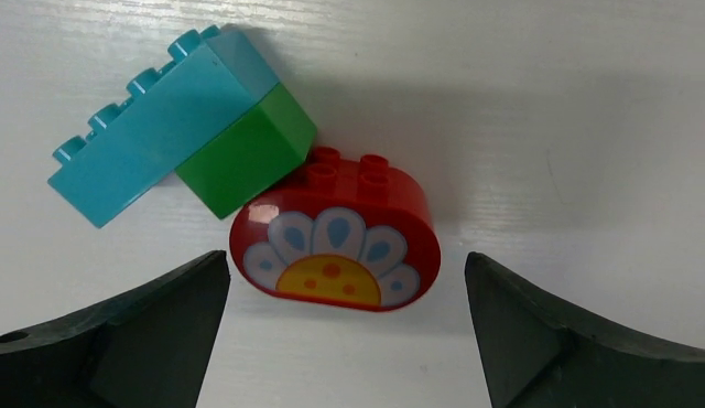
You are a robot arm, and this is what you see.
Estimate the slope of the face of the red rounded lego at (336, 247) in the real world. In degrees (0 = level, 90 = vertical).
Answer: 1°
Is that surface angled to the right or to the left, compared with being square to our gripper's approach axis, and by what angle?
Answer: 1° left
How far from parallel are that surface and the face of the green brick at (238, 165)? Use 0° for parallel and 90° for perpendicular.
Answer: 3°
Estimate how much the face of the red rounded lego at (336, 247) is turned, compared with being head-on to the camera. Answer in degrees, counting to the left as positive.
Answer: 5
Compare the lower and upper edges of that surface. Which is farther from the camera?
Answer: Lower
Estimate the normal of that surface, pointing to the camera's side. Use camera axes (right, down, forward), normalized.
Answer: x=-0.05, y=0.43, z=-0.90
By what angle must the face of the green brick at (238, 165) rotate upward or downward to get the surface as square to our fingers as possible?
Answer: Turn it 23° down
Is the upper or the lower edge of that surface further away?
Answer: Lower
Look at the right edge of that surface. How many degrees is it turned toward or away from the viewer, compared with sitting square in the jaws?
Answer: 2° away
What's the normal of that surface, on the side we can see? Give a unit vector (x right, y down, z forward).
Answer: x=0.00, y=0.44, z=-0.90
